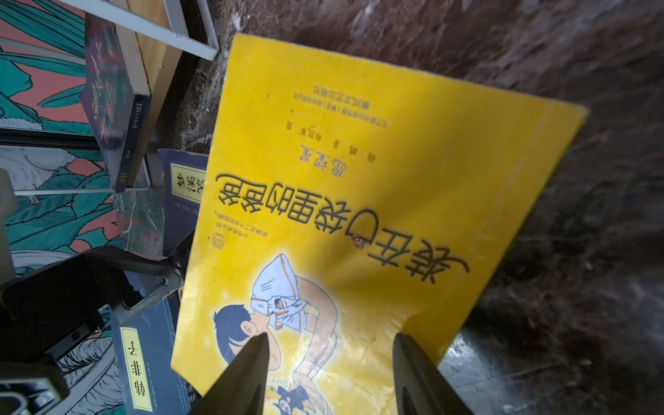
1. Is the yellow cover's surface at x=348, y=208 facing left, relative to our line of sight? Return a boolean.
True
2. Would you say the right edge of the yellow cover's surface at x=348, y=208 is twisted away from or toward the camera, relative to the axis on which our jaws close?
Toward the camera
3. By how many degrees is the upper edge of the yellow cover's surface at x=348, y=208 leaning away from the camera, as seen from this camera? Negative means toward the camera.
-7
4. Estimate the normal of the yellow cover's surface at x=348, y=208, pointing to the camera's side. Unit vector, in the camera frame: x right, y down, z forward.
x=-0.43, y=0.11, z=-0.90
